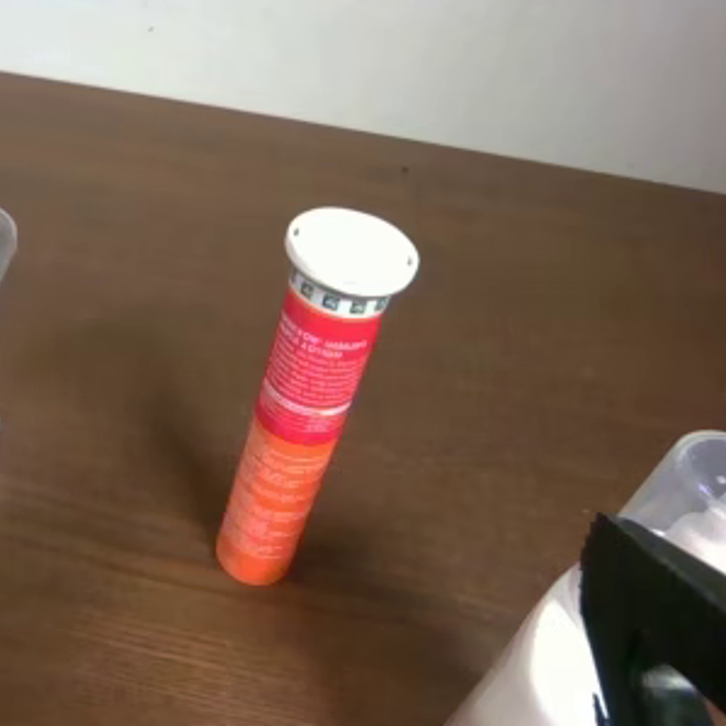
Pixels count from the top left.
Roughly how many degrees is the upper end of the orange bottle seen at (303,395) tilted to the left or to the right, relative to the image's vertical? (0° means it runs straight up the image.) 18 degrees right
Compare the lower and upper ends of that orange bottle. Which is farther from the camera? lower
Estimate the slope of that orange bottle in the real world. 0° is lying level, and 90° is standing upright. 90 degrees
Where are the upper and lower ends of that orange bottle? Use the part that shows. (360,212) and (243,582)
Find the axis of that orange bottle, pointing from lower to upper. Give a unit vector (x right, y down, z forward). x=0.27, y=-0.74, z=-0.62
